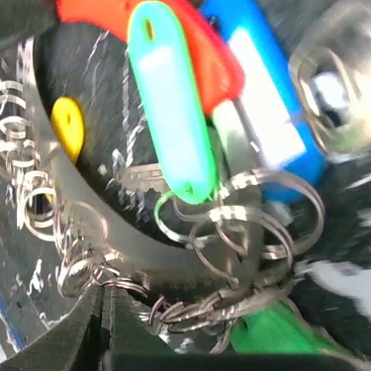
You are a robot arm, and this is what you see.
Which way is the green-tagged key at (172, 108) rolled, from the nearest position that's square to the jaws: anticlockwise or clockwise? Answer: Anticlockwise.
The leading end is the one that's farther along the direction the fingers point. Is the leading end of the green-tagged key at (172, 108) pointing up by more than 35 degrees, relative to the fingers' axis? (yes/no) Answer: Yes.
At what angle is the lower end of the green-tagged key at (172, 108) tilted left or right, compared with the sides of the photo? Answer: Right by 14 degrees.
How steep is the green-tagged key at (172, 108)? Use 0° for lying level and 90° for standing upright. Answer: 2 degrees.
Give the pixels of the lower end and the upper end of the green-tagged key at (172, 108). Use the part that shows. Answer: (197, 204) and (145, 1)
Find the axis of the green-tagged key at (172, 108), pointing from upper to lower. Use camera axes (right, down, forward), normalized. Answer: x=0.25, y=0.96, z=0.11
